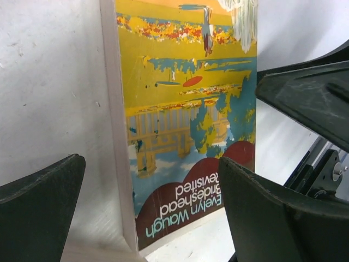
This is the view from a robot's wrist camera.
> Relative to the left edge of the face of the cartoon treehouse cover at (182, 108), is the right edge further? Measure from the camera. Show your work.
Normal (right, down, forward): x=0.61, y=0.13, z=-0.78
Result: Yes.
